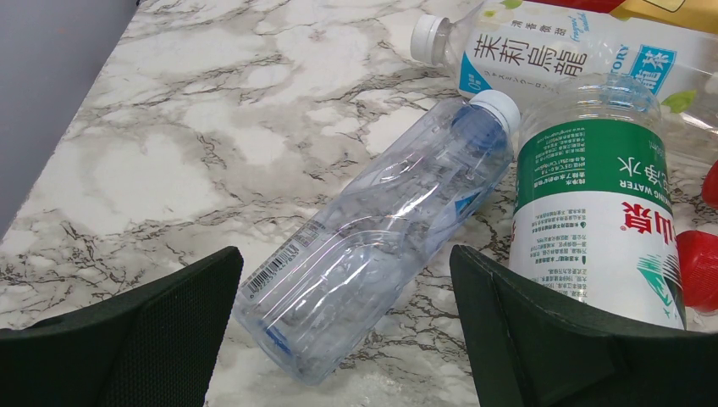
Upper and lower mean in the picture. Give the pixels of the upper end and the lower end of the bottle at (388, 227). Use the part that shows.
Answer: (511, 100) and (266, 352)
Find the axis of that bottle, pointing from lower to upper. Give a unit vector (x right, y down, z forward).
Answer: x=0.68, y=-0.66, z=0.32
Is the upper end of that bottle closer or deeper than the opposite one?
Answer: deeper
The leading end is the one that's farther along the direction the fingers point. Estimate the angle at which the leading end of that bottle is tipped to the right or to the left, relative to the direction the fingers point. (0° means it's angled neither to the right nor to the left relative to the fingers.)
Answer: 44° to the right
